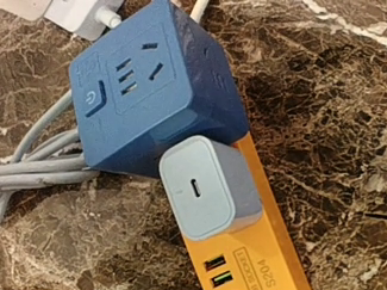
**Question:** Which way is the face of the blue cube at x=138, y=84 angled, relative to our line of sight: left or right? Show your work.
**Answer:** Normal (right, down, forward): x=-0.48, y=-0.17, z=-0.86
Result: left

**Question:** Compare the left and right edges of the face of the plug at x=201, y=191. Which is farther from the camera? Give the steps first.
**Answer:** Normal (right, down, forward): x=-0.43, y=-0.13, z=-0.89
Result: the left edge

